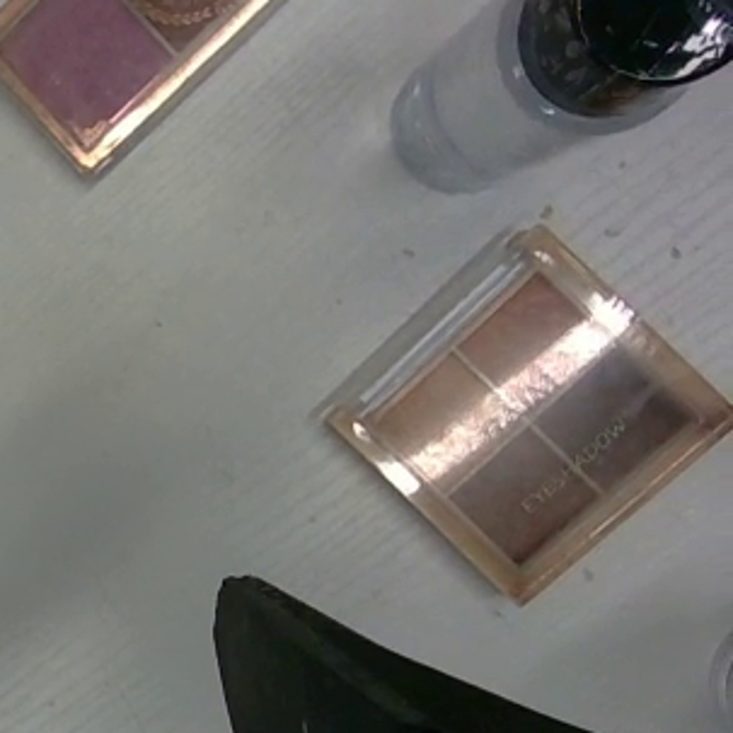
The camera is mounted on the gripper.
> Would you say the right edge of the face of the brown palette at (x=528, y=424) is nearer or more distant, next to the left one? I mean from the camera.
more distant
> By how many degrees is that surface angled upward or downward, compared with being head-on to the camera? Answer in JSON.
{"direction": "down", "degrees": 4}
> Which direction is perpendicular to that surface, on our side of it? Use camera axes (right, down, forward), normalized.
(0.21, 0.01, -0.98)
